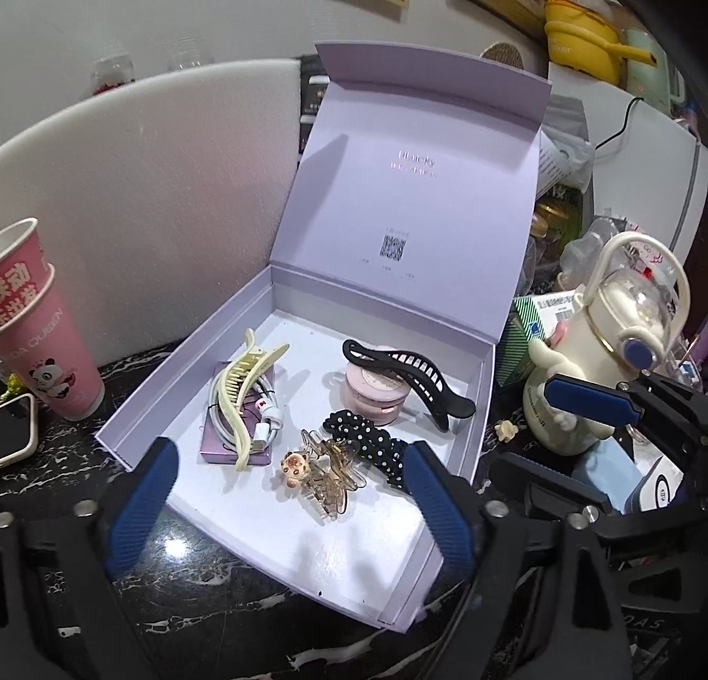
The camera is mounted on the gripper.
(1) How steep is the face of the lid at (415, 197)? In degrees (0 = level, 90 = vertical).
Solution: 51 degrees.
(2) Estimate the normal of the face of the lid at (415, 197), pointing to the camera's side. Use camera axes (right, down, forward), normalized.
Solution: (-0.25, 0.06, -0.97)
